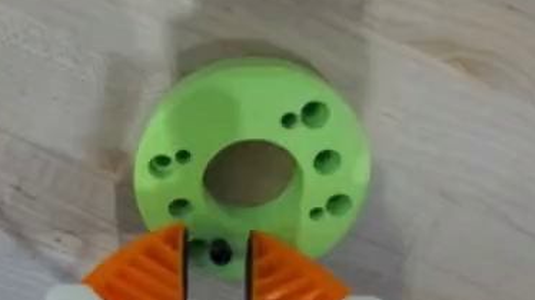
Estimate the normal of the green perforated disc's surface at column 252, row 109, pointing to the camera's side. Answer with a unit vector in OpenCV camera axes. [0.12, 0.35, -0.93]
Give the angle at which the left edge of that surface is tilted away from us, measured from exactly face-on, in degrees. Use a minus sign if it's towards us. -6
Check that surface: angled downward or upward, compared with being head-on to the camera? down
